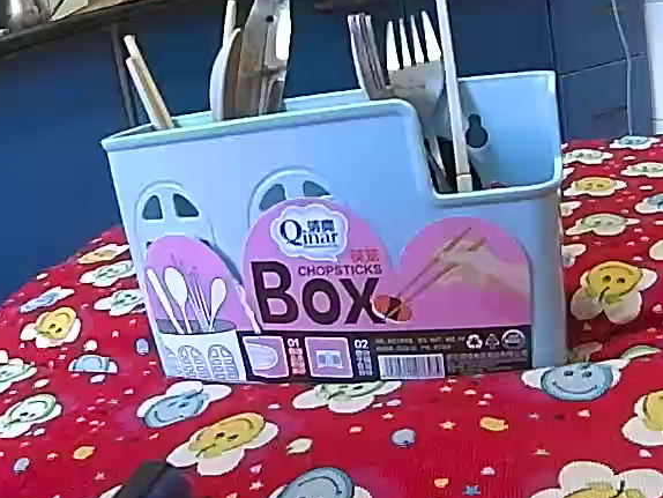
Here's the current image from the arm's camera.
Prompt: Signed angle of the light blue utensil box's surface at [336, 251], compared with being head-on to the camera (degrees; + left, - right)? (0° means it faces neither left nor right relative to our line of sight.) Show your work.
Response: Normal (right, down, forward): [-0.30, 0.34, -0.89]
Result: 18

